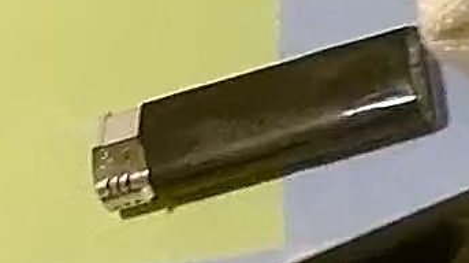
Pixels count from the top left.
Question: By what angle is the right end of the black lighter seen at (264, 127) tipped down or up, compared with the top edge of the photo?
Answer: up by 17 deg

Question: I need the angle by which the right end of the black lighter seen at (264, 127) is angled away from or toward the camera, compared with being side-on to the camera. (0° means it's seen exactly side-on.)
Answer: toward by 20 deg

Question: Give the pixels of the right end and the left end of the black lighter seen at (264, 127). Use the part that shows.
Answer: (440, 71) and (91, 181)

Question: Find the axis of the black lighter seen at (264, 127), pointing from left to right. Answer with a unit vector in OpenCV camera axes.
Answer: [0.89, -0.29, -0.36]

